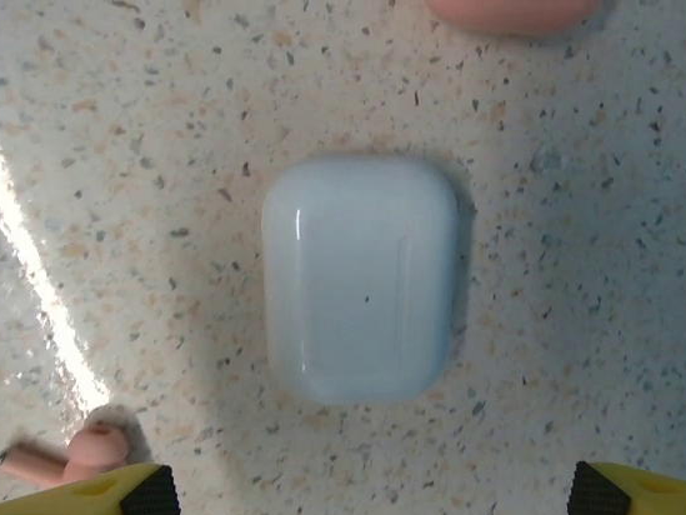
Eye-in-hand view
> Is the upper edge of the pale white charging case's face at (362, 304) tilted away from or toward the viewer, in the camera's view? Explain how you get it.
Normal (right, down, forward): [0.13, 0.20, -0.97]
Result: Toward
